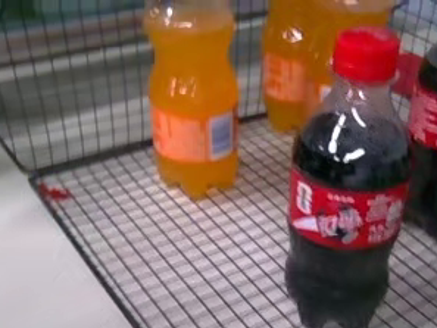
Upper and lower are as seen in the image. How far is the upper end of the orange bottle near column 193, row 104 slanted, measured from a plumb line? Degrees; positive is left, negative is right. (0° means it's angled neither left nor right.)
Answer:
1
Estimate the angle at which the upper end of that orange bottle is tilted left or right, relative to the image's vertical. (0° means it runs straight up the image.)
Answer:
4° left.
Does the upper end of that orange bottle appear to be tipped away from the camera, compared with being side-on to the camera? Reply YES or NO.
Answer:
NO
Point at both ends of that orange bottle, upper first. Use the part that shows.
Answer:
column 186, row 0 and column 199, row 197
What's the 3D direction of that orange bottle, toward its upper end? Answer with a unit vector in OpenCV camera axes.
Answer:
x=-0.03, y=-0.93, z=-0.37
